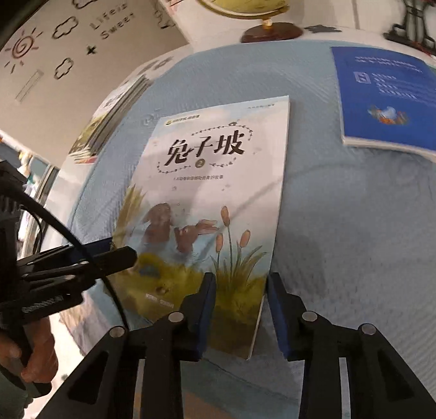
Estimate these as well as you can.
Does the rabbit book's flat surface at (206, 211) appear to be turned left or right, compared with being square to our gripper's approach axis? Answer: left
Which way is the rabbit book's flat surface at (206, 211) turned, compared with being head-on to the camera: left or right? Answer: left
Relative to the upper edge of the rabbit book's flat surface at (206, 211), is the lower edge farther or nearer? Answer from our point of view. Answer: nearer
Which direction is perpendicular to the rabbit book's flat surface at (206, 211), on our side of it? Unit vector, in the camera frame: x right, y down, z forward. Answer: [-0.43, -0.38, -0.82]
